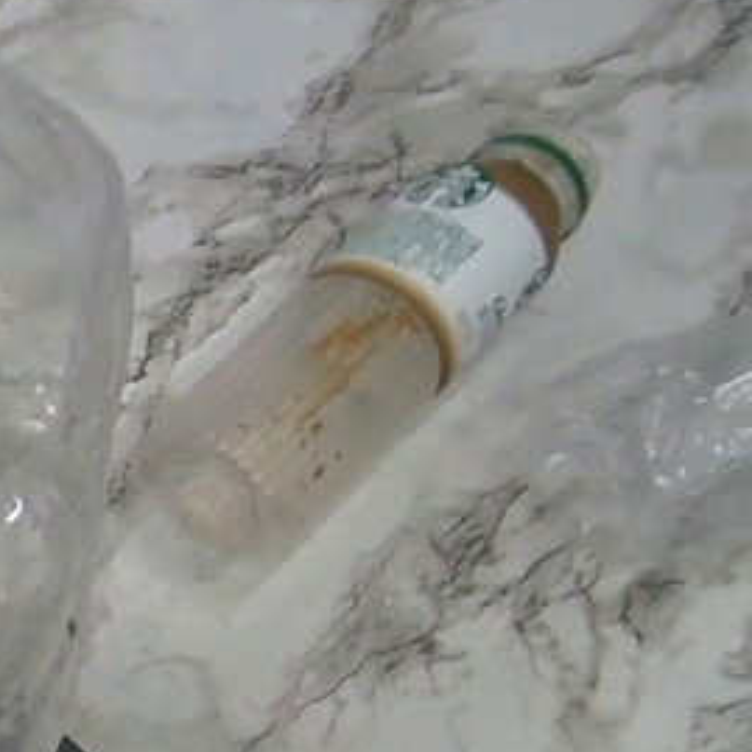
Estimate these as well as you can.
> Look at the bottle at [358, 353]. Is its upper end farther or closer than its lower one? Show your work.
Ends: upper [563, 128]; lower [188, 540]
Axis, lower to upper (right, down, forward): (0.54, -0.65, 0.53)
Result: farther
